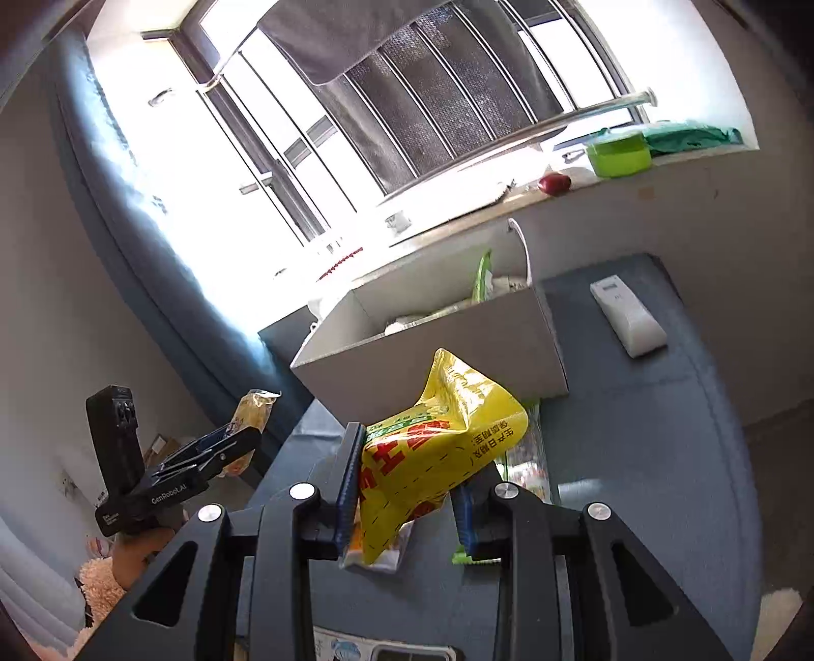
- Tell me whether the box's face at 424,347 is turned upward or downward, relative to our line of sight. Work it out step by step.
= Normal (right, down, forward): [-0.27, 0.57, -0.78]
Result: Downward
